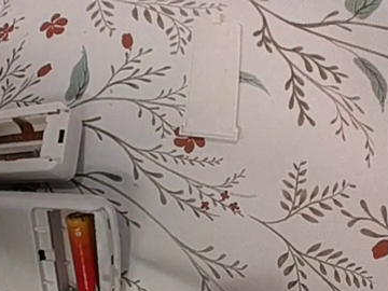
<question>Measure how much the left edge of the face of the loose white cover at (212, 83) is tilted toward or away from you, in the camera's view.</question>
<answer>away by 5 degrees</answer>
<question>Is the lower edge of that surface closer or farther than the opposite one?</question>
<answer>closer</answer>
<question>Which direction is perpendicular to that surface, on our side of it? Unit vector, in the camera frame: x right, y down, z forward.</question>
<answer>[-0.12, -0.23, -0.97]</answer>
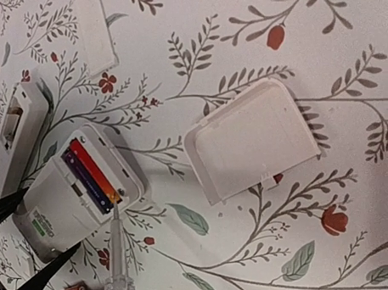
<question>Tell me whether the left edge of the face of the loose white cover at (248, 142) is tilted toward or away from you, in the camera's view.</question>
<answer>away</answer>
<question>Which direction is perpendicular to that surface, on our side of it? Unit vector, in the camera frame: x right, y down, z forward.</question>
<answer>[-0.45, 0.11, -0.89]</answer>
